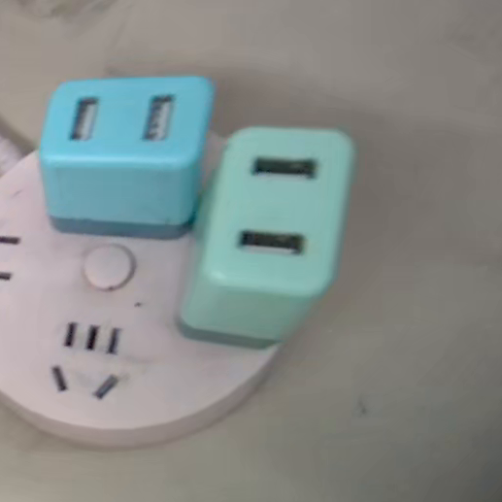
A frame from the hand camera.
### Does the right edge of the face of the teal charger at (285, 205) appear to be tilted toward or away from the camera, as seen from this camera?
away from the camera

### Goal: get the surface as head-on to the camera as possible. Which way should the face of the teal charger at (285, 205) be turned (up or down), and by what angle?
turn it 26° down

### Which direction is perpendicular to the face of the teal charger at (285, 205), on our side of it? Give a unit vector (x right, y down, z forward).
[0.18, -0.38, -0.91]

